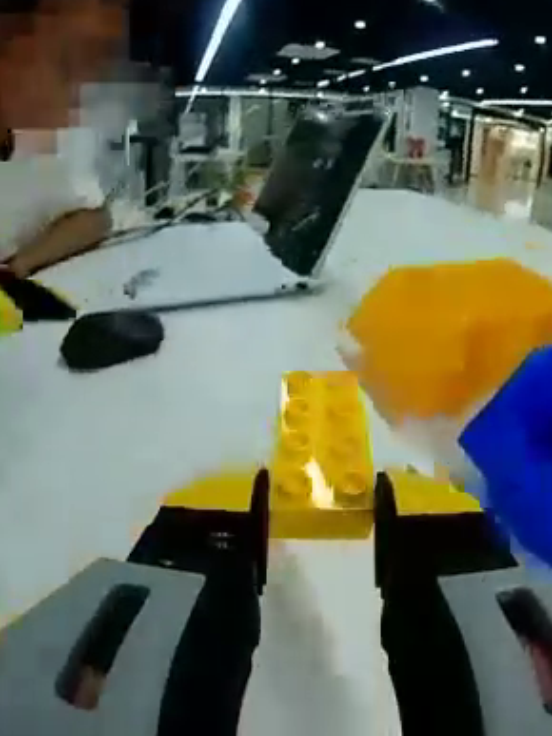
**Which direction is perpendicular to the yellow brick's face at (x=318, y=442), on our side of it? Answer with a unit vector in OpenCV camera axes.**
x=-0.04, y=-0.82, z=-0.57

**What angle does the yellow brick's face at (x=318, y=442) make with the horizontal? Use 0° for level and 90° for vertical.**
3°

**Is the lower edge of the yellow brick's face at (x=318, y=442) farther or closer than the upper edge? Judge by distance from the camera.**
Closer

